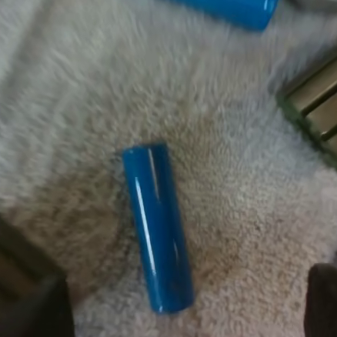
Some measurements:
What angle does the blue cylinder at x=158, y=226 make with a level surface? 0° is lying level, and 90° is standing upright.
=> 3 degrees
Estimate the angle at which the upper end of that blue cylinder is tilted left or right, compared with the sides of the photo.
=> left by 11 degrees
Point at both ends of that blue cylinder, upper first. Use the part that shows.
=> x=143, y=145 and x=175, y=312
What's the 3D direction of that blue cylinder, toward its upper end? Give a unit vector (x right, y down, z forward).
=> (-0.19, -0.98, -0.01)
